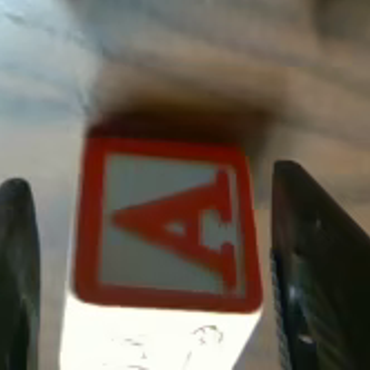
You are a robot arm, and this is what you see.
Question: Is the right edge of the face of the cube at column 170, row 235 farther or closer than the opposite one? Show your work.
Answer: Normal (right, down, forward): x=0.20, y=-0.60, z=-0.78
Result: Farther.

